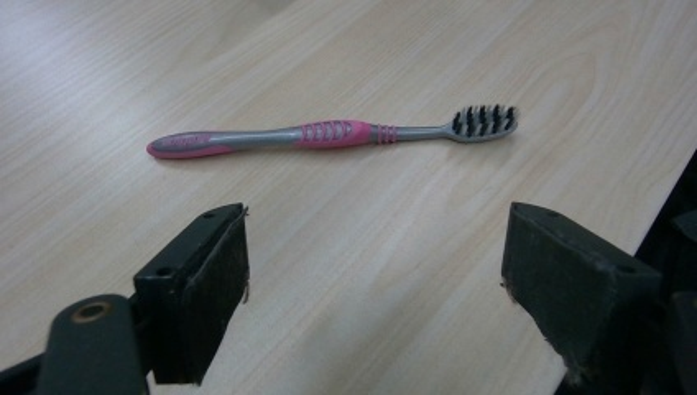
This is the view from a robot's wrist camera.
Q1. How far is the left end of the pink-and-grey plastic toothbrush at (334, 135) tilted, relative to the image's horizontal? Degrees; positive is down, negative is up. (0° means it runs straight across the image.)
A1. 3

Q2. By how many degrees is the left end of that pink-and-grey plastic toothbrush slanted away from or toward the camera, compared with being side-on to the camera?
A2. 6 deg away from the camera.

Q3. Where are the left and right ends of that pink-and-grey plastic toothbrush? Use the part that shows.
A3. (146, 146) and (516, 125)

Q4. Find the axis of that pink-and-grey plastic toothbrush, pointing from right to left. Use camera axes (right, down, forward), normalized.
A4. [-1.00, 0.05, 0.06]

